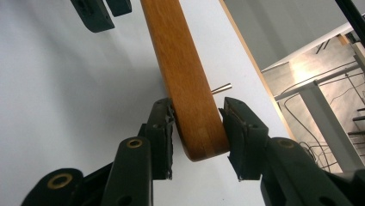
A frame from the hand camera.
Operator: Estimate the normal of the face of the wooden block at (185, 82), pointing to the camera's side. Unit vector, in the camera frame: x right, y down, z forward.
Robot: x=0.00, y=-0.22, z=-0.98
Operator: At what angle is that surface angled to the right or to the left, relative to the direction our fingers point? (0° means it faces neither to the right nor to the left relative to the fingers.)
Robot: Left by 1°.
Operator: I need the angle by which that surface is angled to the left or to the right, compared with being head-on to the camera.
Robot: Right by 1°.
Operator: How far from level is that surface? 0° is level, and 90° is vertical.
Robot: 36°.
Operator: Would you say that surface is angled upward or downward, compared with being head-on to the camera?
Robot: Up.
